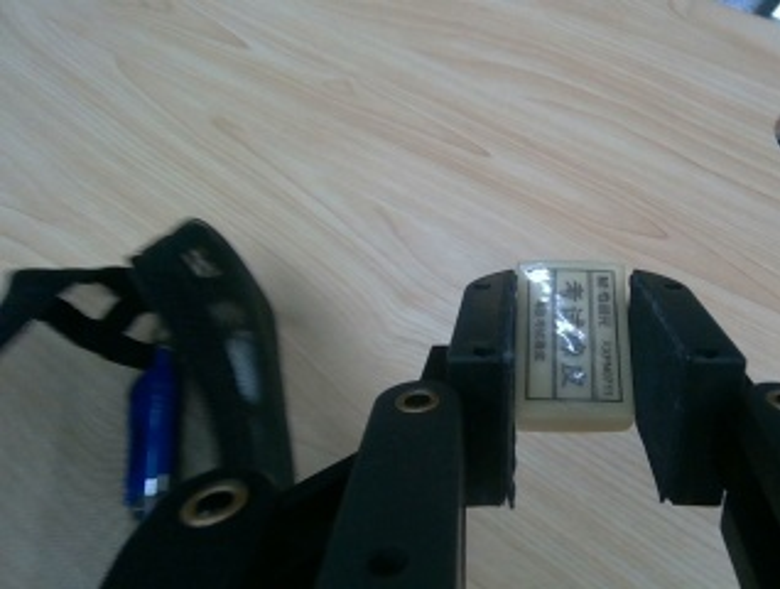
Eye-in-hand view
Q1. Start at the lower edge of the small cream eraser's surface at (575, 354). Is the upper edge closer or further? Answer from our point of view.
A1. further

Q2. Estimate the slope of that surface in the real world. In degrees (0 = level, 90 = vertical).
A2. 4°

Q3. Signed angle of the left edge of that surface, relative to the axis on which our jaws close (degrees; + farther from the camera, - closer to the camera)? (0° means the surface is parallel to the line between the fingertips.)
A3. 1

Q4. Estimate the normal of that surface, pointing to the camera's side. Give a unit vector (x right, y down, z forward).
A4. [-0.22, -0.45, -0.86]

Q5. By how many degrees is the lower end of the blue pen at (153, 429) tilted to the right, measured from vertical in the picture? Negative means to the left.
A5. -6

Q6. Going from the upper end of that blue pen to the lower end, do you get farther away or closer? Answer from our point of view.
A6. closer

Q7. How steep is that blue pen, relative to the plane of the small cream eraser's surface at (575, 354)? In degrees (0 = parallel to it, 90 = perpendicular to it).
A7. 3°

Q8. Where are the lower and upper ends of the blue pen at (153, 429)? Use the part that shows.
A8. (144, 516) and (161, 347)

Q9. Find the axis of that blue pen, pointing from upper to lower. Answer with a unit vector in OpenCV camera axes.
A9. [0.11, 0.84, -0.53]

